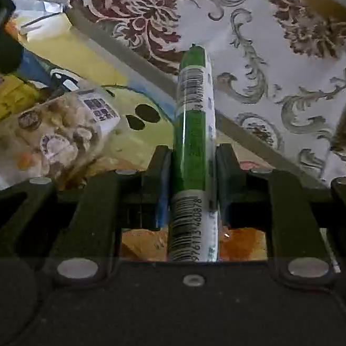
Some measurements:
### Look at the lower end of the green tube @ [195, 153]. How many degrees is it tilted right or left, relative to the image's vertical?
1° left

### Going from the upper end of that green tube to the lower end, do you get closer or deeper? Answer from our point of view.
closer

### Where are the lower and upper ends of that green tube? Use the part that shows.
[193, 261] and [197, 45]

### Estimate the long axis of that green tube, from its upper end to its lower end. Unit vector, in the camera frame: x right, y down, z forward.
[-0.05, 0.77, -0.64]

